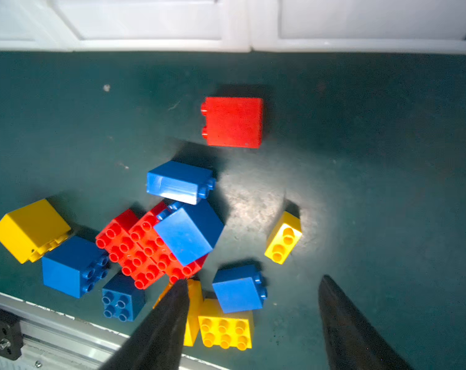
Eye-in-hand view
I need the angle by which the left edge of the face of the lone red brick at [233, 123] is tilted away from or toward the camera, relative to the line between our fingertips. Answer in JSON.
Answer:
{"direction": "away", "degrees": 9}
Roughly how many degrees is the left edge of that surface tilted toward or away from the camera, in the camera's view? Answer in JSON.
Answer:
{"direction": "away", "degrees": 12}
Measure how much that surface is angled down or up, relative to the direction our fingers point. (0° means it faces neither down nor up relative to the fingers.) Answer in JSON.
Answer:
{"direction": "up", "degrees": 10}
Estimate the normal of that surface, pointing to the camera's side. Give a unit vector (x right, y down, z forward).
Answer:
x=-0.21, y=0.33, z=-0.92
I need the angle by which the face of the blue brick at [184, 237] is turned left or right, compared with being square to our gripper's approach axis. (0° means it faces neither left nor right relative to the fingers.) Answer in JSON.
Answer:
{"direction": "left", "degrees": 10}
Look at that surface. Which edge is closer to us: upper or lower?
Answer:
The upper edge
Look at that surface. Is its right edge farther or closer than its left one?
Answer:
Closer
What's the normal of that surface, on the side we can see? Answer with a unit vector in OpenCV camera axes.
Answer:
x=-0.22, y=0.33, z=-0.92
